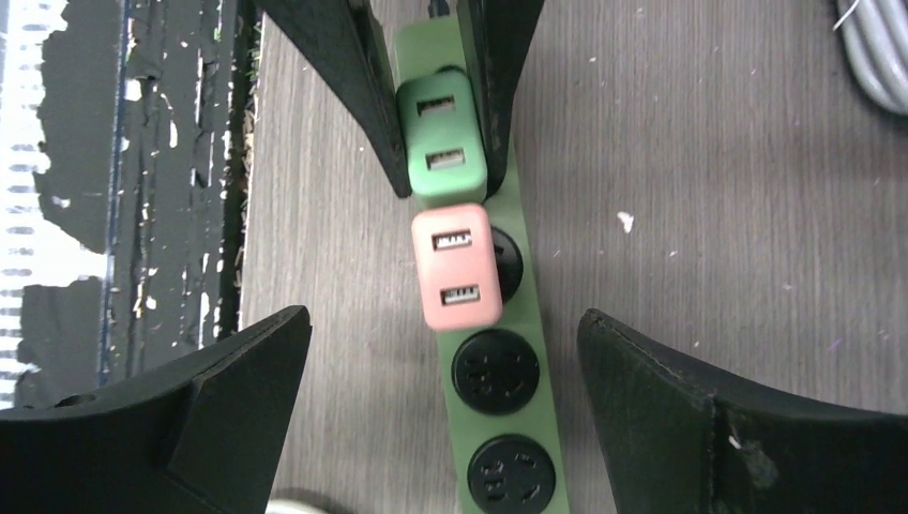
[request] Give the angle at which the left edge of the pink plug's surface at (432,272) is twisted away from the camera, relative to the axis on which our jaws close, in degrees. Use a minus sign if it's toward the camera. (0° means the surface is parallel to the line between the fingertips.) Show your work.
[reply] Normal (right, down, forward): (-0.09, -0.03, -1.00)
Line between the fingertips: (1.00, 0.00, 0.02)
Result: 6
